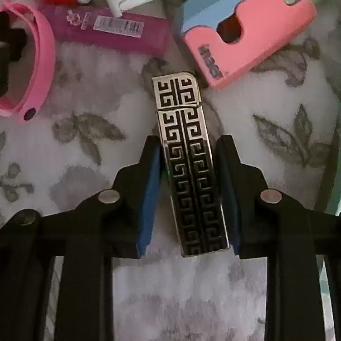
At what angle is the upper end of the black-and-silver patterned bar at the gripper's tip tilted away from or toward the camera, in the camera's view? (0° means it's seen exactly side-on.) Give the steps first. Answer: Ends: upper column 171, row 74; lower column 208, row 253
Axis, lower to upper (right, down, forward): [-0.18, -0.98, -0.02]
Result: 1° toward the camera
